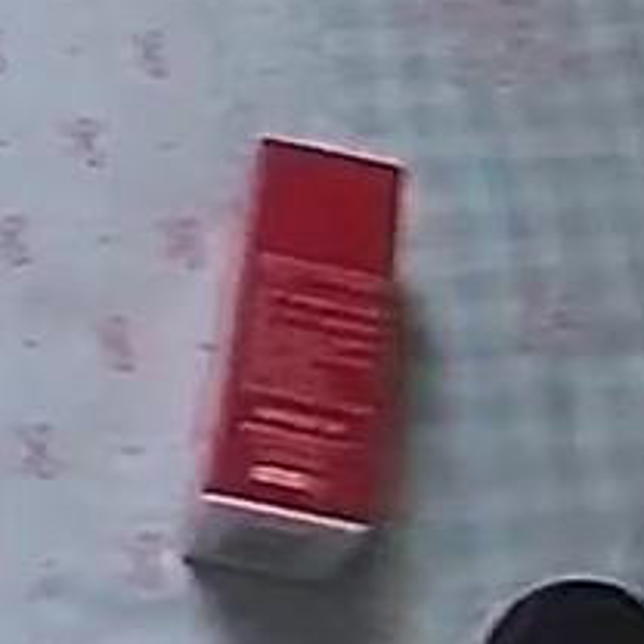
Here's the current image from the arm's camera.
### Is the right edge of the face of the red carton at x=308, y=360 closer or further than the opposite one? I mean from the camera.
further

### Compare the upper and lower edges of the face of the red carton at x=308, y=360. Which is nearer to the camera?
the lower edge

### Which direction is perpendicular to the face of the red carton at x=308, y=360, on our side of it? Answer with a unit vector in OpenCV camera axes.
x=0.25, y=-0.42, z=-0.87

